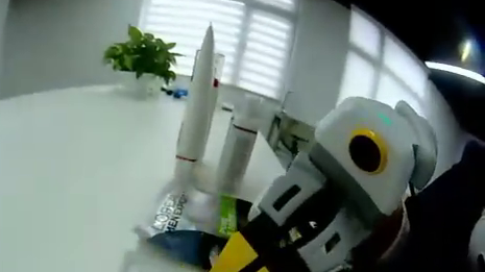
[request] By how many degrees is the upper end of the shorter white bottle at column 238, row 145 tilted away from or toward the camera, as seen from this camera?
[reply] 13° toward the camera
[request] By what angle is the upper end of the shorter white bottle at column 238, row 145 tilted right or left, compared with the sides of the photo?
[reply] 15° right
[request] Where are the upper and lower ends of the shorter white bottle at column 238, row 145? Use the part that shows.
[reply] column 251, row 95 and column 224, row 194
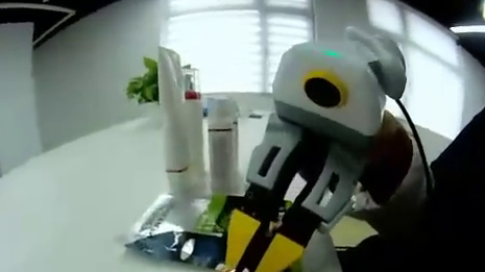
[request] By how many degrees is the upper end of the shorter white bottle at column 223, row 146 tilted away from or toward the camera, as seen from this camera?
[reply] 11° toward the camera
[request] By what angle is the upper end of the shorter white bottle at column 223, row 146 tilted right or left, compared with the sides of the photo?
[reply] 1° left
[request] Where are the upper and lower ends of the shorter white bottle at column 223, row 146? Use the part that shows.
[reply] column 222, row 97 and column 225, row 195
